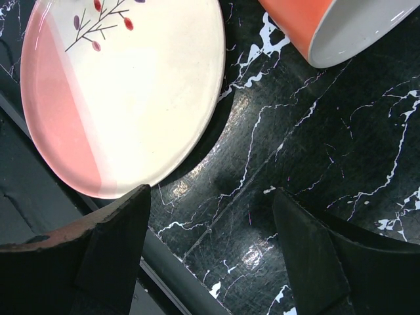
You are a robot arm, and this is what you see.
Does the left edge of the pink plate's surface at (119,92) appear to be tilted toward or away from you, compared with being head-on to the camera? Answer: Away from me
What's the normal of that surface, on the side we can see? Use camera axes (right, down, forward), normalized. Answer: (-0.40, 0.01, -0.92)
